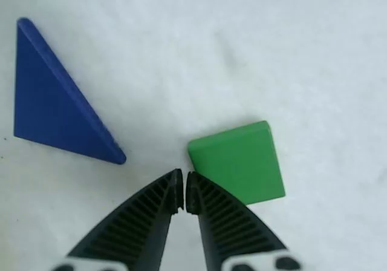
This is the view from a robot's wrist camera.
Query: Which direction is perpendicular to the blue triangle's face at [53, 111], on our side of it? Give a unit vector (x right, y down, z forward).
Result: x=-0.11, y=0.35, z=-0.93
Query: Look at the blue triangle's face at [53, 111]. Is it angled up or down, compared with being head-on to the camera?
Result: Down.
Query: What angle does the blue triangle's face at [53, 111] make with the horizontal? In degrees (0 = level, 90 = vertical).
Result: 1°.
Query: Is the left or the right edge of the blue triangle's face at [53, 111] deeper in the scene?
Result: The left edge.
